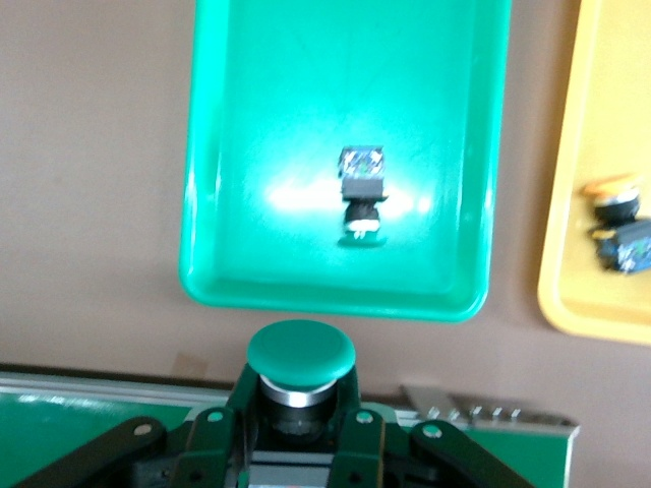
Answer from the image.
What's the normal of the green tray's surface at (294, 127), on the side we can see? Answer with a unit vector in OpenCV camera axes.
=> [-0.01, 0.02, -1.00]
